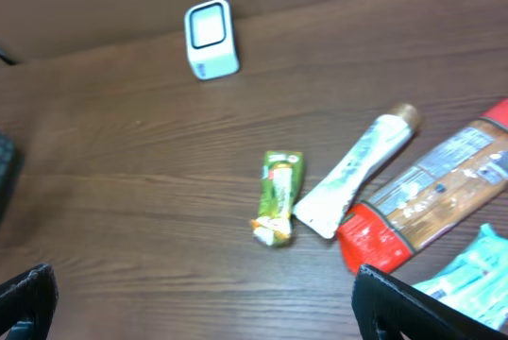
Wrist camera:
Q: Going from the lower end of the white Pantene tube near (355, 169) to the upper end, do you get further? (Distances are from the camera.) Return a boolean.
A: True
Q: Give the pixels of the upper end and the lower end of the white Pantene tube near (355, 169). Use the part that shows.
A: (412, 106) and (305, 224)
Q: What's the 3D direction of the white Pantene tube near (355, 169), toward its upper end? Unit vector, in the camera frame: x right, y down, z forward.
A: [0.66, -0.75, 0.07]
